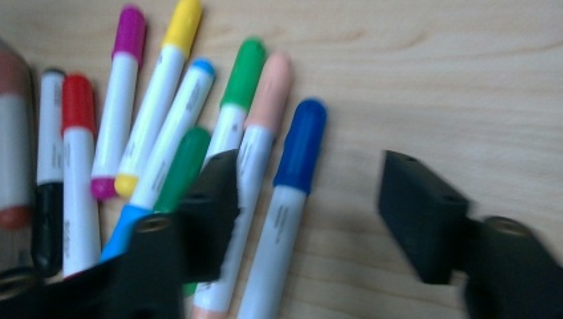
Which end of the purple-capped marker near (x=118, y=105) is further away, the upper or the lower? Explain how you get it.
Ends: upper (x=137, y=6); lower (x=100, y=199)
Axis, lower to upper (right, down, forward): [-0.06, -0.92, 0.38]
Result: upper
